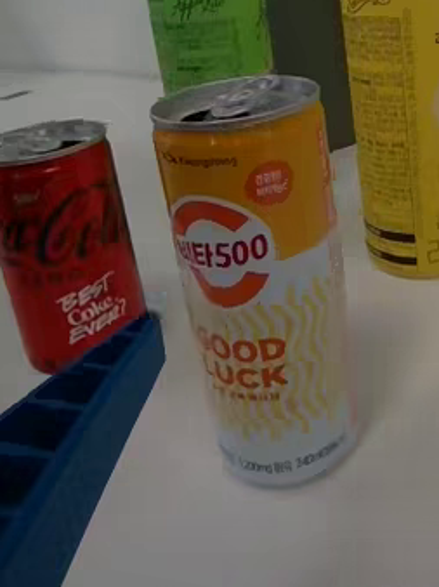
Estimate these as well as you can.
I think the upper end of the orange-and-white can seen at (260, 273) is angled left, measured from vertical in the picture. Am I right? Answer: Yes
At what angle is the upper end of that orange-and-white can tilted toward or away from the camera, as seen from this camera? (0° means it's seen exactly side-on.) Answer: 32 deg toward the camera
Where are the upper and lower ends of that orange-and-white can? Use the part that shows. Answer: (226, 79) and (297, 483)
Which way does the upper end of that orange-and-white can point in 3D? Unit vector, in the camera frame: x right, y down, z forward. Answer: [-0.19, -0.84, -0.50]
